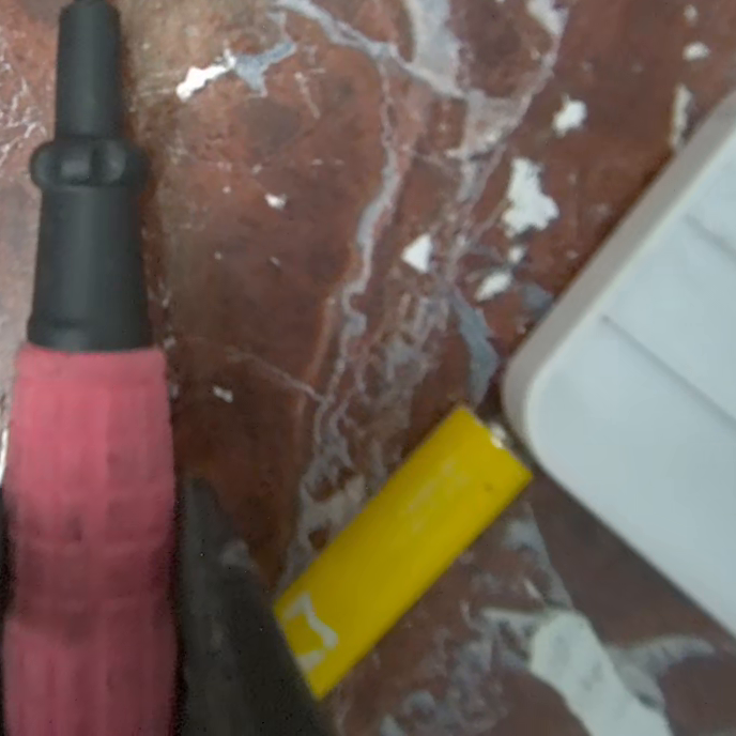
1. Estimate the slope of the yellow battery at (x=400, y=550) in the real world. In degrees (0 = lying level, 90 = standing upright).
1 degree.
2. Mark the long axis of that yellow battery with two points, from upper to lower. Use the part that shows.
(x=502, y=437) and (x=295, y=667)
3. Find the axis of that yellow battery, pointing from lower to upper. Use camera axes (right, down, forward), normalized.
[0.68, -0.73, -0.05]
